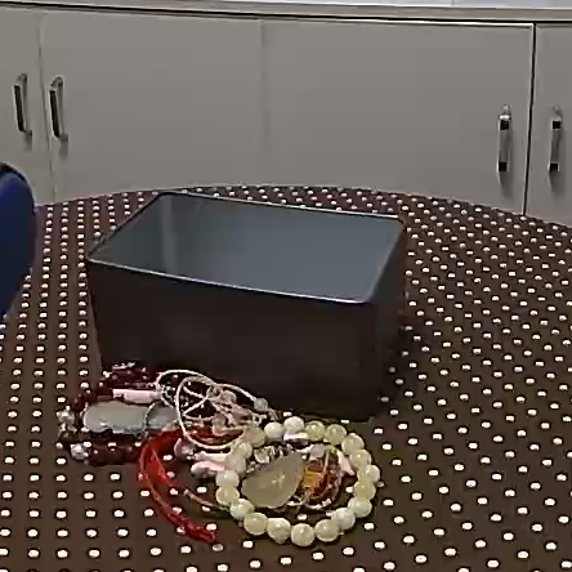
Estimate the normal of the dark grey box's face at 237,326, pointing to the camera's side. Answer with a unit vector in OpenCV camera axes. (-0.31, 0.47, -0.82)
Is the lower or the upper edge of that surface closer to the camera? upper
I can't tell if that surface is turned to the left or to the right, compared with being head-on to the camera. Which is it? left
